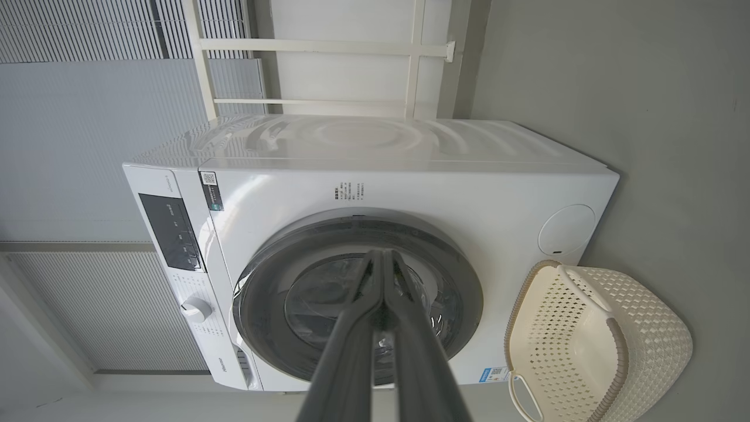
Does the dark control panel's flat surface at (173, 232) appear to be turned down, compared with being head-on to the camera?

yes

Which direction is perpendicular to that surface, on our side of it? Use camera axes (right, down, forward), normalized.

[-0.06, 0.49, -0.87]

